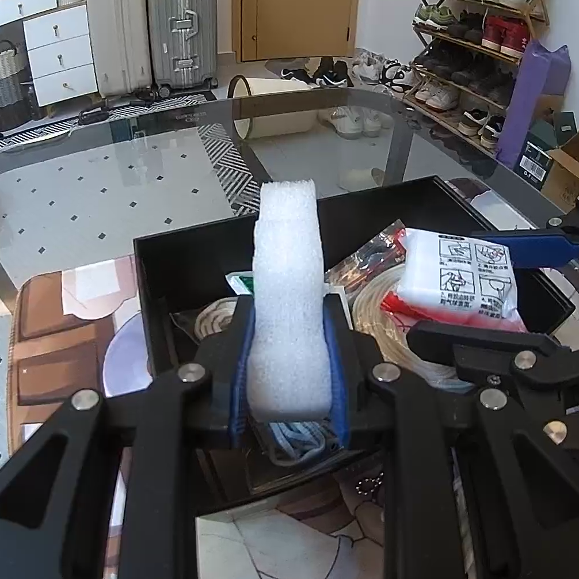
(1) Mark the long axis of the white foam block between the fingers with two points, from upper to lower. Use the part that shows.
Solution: (287,181) and (288,422)
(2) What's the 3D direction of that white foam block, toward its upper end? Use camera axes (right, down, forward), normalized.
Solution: x=-0.01, y=-0.90, z=0.43
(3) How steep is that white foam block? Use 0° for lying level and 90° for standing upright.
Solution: 16°
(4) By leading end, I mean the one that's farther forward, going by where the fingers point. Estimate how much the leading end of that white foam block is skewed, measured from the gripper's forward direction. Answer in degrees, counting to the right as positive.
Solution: 0
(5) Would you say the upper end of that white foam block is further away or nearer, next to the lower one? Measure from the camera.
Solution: further away
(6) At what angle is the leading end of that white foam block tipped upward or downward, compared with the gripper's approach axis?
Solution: upward by 37°
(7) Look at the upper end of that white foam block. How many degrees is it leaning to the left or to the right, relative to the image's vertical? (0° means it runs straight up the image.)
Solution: 0°
